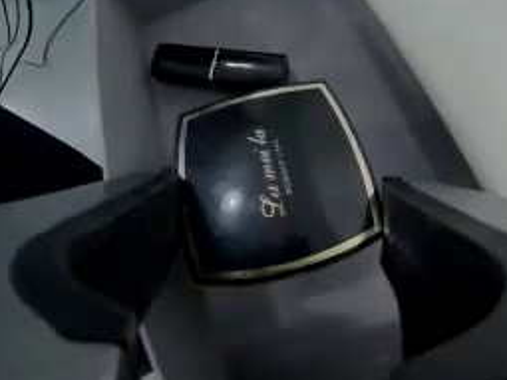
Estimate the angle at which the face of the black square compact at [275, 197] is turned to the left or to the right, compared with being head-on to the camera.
2° left.

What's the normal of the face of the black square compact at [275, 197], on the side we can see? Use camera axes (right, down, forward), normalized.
x=-0.11, y=-0.05, z=-0.99

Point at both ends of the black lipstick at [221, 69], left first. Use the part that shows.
[150, 63] and [289, 74]

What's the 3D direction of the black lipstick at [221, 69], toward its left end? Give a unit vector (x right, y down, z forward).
x=-0.98, y=-0.13, z=0.16

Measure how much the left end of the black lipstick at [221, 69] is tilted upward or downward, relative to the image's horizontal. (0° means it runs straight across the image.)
5° up.

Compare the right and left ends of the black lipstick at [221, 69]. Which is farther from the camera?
Left.

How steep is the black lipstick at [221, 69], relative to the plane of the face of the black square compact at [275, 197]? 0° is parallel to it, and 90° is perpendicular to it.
2°.

